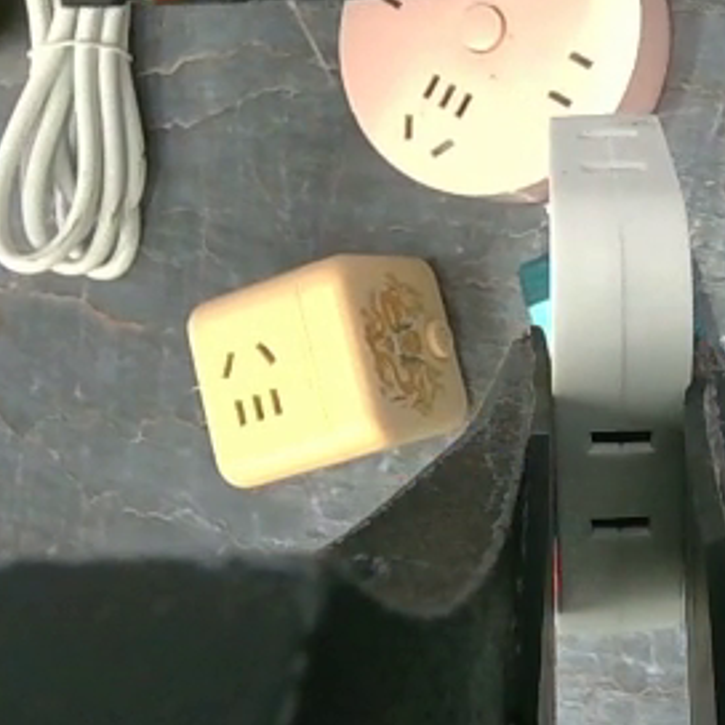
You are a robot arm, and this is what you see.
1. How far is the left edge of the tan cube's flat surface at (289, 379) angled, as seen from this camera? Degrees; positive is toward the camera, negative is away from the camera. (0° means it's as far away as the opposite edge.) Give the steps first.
Normal (right, down, forward): x=-0.55, y=0.05, z=-0.84
Result: -37
